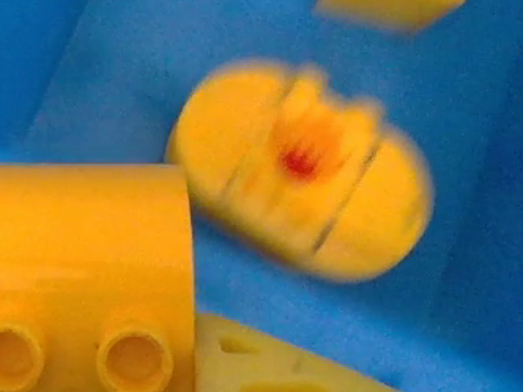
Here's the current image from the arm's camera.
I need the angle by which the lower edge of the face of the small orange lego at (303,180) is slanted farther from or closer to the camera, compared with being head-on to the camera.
Closer by 3°

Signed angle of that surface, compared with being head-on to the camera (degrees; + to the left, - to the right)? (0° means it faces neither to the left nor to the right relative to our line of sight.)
-19

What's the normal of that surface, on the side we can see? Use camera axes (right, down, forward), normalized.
x=0.27, y=-0.03, z=-0.96

